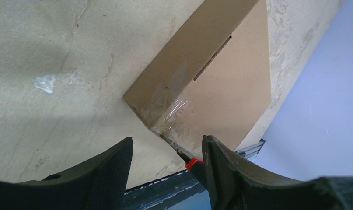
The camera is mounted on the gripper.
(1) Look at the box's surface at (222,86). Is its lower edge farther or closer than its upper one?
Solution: Farther.
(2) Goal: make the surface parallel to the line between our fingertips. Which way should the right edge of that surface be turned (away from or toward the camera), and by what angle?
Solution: Turn it toward the camera by 40 degrees.
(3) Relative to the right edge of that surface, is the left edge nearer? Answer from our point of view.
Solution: Yes.
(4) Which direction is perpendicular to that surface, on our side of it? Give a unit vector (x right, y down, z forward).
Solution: x=0.64, y=0.47, z=-0.61
